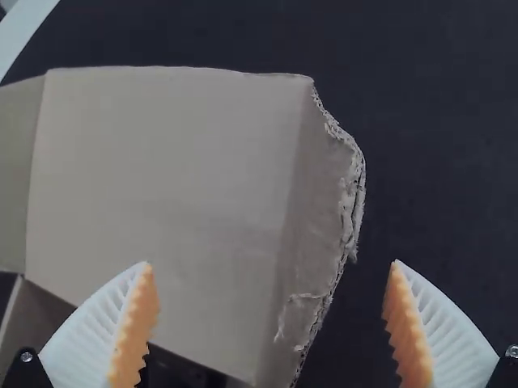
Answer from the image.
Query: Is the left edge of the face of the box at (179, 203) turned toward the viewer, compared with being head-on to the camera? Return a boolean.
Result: False
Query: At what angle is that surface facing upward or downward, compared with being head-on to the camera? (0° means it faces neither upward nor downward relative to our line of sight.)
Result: 1° downward
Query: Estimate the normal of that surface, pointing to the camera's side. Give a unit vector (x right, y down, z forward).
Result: x=-0.37, y=-0.01, z=-0.93
